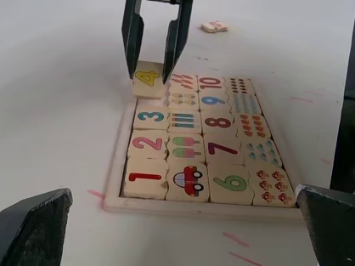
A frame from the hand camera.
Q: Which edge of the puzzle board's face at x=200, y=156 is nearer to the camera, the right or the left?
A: the left edge
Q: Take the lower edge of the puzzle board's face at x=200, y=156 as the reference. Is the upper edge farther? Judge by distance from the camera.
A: yes
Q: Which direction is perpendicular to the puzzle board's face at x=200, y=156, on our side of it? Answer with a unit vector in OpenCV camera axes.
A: (0.09, -0.83, -0.55)
